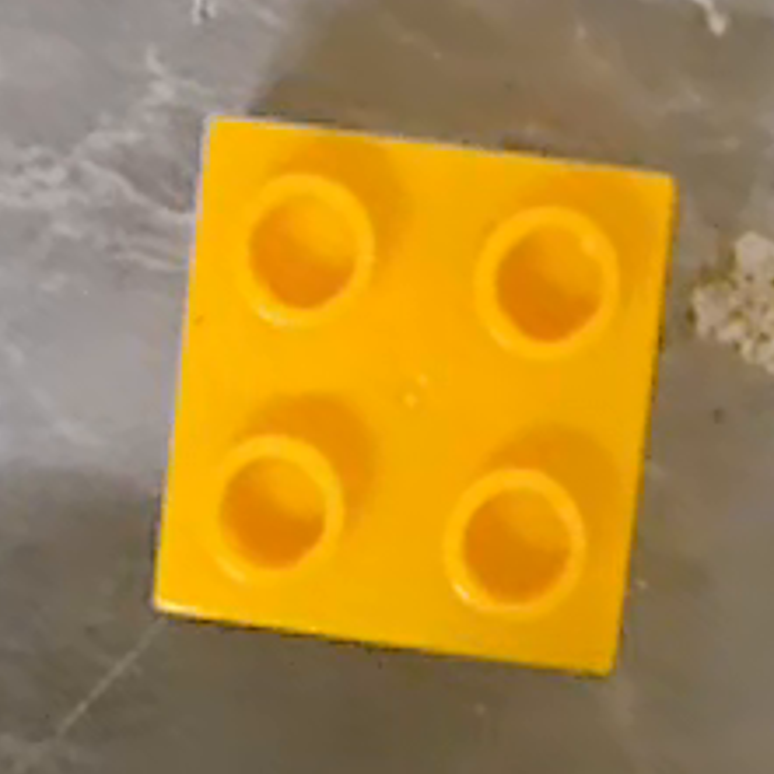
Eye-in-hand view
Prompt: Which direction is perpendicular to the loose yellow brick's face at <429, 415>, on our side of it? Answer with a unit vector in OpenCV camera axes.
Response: [0.05, 0.14, -0.99]

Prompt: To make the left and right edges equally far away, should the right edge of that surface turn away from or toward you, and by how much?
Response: Turn it toward me by 4 deg

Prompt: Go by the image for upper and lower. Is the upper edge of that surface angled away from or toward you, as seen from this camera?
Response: Toward me

